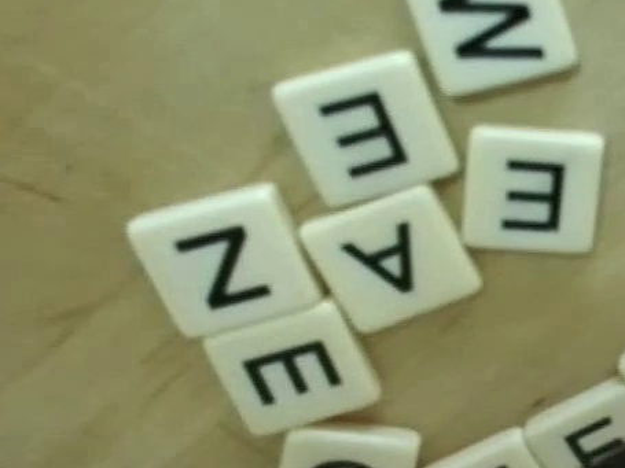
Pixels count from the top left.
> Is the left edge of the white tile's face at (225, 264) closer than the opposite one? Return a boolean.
false
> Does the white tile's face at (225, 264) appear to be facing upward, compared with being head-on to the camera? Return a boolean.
false
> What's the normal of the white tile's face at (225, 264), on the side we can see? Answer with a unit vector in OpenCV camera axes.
(-0.23, 0.40, -0.89)
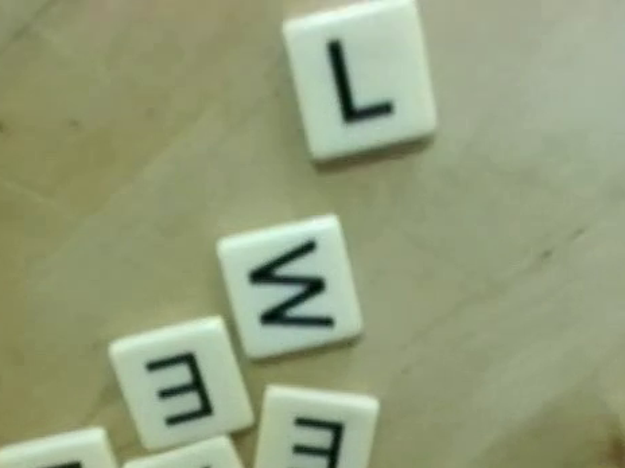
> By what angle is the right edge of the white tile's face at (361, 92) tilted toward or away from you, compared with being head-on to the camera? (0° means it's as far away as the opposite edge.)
3 degrees away from me
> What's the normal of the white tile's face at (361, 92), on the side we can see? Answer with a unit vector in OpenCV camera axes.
(0.01, 0.19, -0.98)
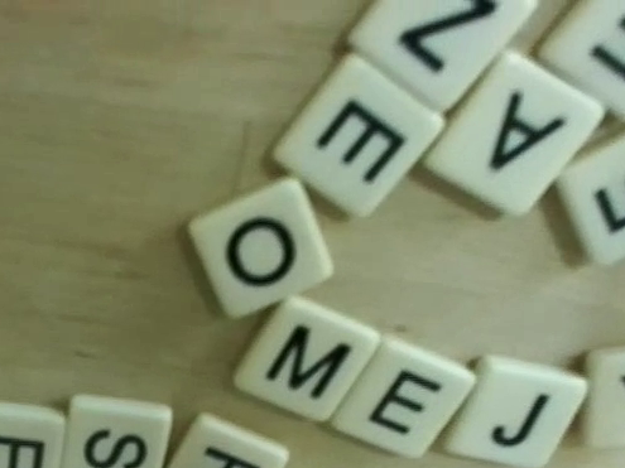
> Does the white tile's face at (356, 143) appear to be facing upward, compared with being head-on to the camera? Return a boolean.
false
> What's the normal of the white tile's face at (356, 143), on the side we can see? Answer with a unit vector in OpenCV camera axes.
(0.20, 0.33, -0.92)
